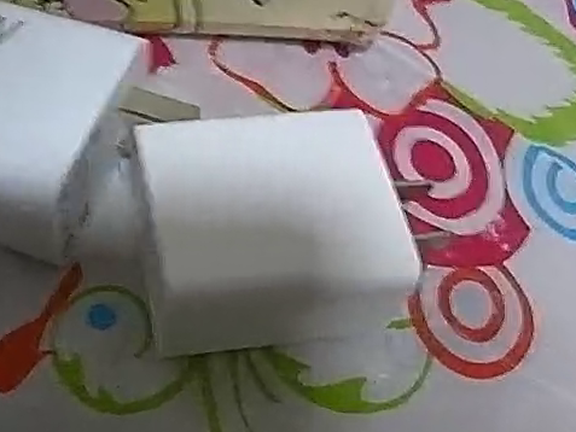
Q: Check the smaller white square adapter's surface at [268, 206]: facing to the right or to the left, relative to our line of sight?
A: right
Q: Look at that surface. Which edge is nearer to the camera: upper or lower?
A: lower
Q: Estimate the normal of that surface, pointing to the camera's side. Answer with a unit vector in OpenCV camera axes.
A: x=0.21, y=-0.52, z=-0.83
